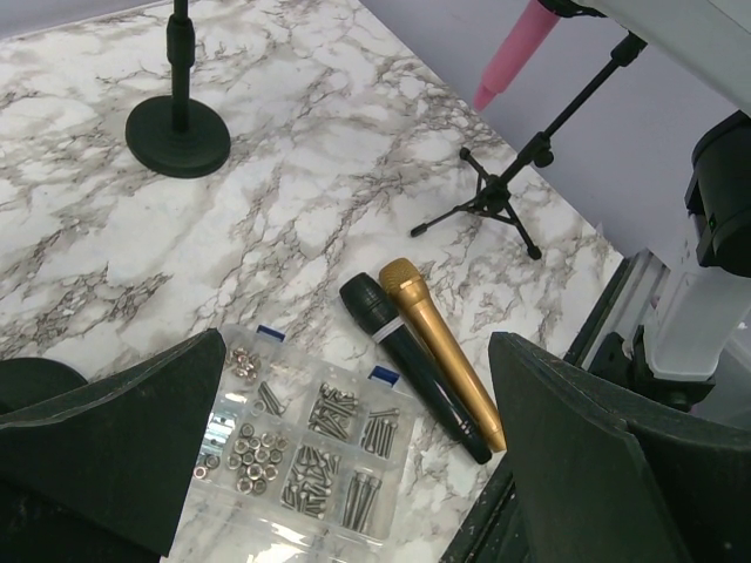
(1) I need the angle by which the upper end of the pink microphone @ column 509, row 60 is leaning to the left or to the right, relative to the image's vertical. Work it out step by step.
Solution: Ends: upper column 546, row 7; lower column 475, row 107
Result: right by 36 degrees
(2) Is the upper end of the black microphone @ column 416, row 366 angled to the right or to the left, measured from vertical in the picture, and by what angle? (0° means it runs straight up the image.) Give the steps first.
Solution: Ends: upper column 351, row 279; lower column 487, row 460
Result: left by 37 degrees
